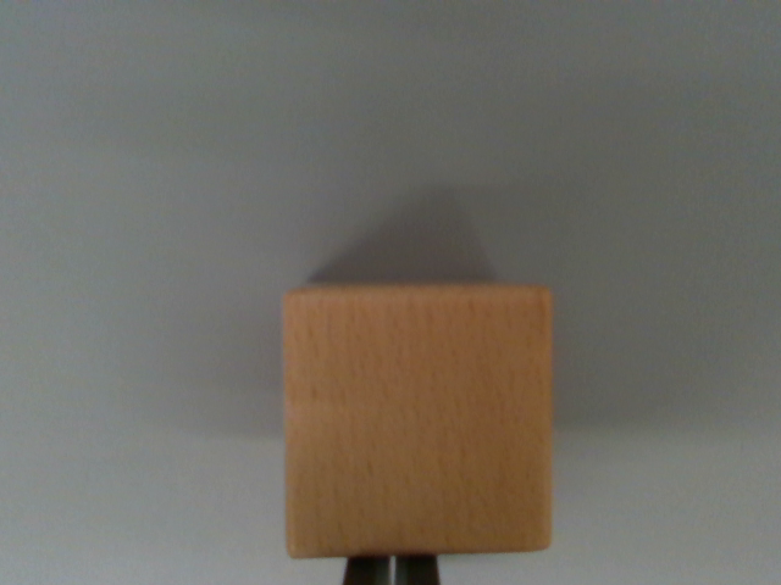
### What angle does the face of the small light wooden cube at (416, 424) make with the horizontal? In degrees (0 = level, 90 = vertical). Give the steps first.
Normal (right, down, forward): (0.00, 0.05, -1.00)
Up: (0.06, 0.07, -1.00)
Result: 3 degrees.

